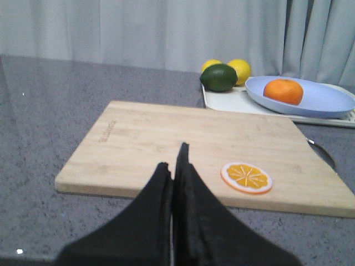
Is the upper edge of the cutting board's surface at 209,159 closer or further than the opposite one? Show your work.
Normal (right, down, forward): (0.09, -0.88, -0.46)
Result: Further
